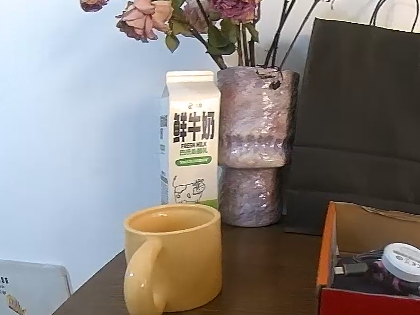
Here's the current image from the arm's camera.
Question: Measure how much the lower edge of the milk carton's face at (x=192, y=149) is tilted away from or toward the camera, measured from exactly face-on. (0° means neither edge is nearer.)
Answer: Away by 4 degrees

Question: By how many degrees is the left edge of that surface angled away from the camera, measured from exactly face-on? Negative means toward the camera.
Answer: -15

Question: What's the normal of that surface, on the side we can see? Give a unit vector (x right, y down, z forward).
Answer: (0.31, 0.10, -0.95)

